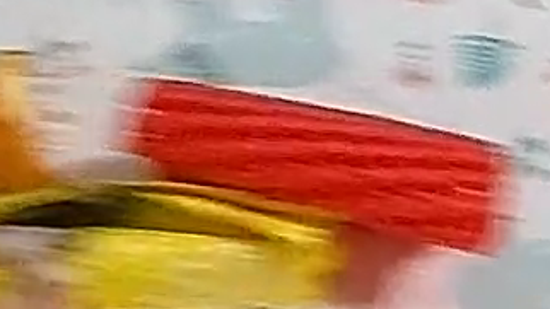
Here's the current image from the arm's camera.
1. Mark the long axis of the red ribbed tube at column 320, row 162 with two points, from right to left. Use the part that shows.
column 504, row 210 and column 130, row 115
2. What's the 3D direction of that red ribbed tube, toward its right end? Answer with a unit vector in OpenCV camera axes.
x=0.97, y=0.23, z=0.03
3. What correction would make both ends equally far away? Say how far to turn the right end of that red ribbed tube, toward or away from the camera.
turn it toward the camera by 5°
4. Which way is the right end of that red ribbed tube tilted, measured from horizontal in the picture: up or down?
down
